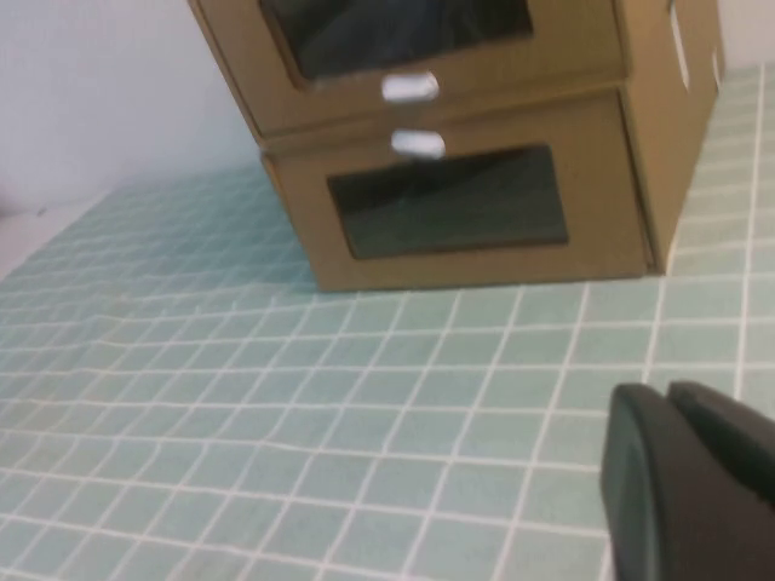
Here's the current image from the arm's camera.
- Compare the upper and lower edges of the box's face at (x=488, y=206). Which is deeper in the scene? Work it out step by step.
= Normal (right, down, forward): x=-0.44, y=0.60, z=-0.67
Result: The lower edge.
